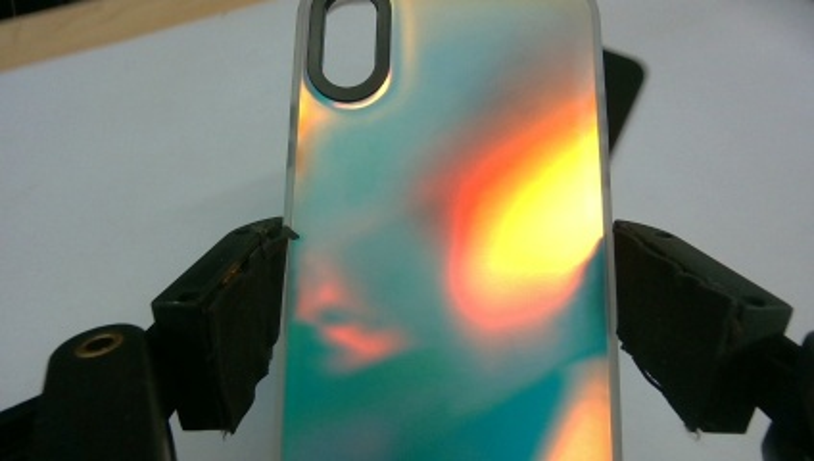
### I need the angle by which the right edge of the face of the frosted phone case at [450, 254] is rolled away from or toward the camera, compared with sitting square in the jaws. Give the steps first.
Normal (right, down, forward): [0.05, -0.11, -0.99]
Line between the fingertips: [1.00, 0.00, 0.00]
Result: Away from the camera by 3 degrees

